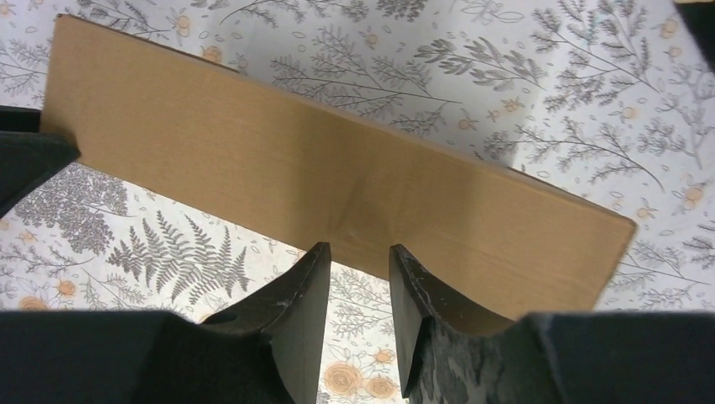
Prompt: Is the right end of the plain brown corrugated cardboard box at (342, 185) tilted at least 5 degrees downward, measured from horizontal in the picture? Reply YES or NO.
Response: YES

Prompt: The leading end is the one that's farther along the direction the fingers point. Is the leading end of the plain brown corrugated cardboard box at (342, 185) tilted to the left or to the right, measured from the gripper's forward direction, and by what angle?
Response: 74 degrees to the left.

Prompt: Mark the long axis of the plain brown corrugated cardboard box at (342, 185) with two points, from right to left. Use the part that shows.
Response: (615, 277) and (37, 82)

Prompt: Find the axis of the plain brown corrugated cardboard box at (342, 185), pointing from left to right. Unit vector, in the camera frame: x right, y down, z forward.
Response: x=0.95, y=0.32, z=-0.05

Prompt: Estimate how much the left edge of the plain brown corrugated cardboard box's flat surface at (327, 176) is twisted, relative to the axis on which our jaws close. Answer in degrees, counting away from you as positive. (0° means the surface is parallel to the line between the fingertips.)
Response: 6

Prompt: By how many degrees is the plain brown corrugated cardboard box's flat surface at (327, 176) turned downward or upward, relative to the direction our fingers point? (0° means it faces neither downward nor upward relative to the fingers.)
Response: 38 degrees upward.

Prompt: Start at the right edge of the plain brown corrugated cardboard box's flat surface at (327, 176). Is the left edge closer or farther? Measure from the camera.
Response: Farther.

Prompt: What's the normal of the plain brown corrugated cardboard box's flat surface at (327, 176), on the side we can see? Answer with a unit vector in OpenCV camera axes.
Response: x=-0.12, y=0.19, z=-0.97

